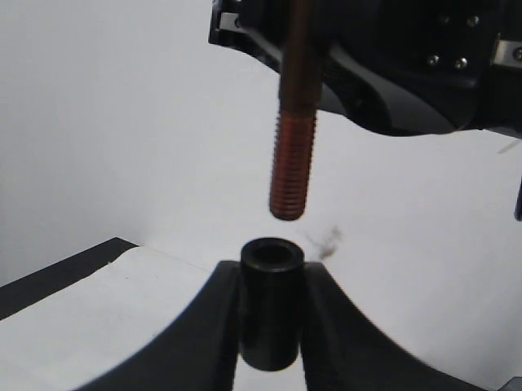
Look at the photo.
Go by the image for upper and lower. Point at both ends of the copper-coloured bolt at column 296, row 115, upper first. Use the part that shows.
column 304, row 0 and column 290, row 220
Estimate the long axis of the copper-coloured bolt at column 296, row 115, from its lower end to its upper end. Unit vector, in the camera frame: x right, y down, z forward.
[0.03, -0.90, -0.43]
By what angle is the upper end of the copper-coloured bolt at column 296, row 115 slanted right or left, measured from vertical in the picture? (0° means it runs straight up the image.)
Right by 4°
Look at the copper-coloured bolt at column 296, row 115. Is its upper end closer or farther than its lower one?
Closer
